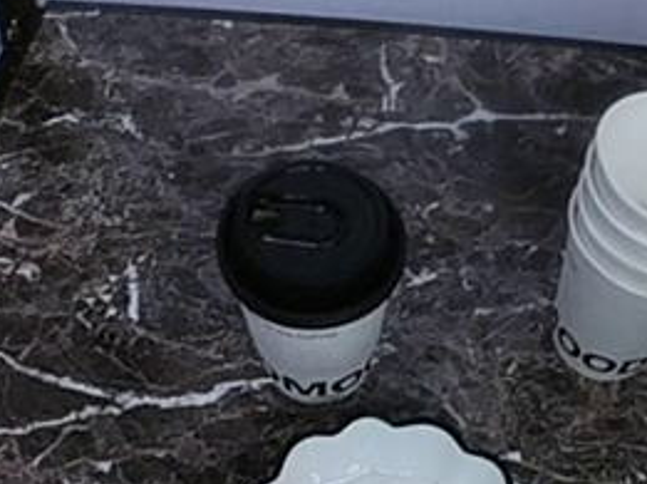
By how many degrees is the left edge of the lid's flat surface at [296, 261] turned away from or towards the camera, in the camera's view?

towards by 1°

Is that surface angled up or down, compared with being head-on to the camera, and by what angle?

up by 34°

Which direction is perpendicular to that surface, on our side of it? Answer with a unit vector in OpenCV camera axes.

x=0.04, y=-0.58, z=-0.81

